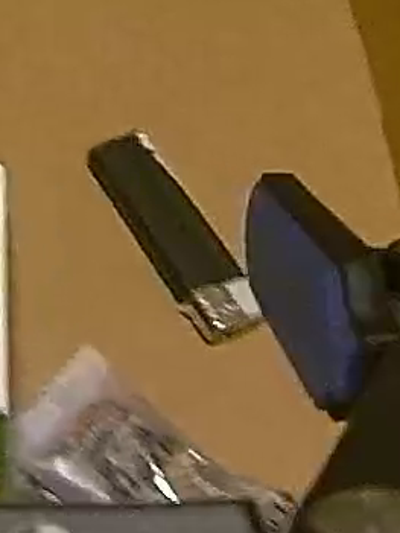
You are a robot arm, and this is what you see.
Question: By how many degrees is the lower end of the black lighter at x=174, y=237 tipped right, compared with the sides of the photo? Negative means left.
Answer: 34

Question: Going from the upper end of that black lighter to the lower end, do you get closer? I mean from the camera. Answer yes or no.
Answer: Yes

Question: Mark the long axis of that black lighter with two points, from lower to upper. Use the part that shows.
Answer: x=242, y=336 and x=106, y=138

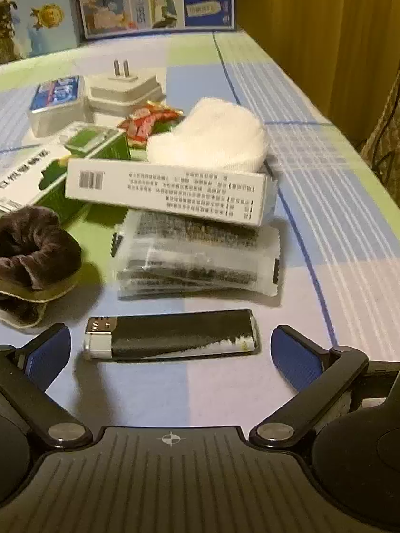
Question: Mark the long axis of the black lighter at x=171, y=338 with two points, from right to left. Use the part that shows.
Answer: x=260, y=333 and x=83, y=338

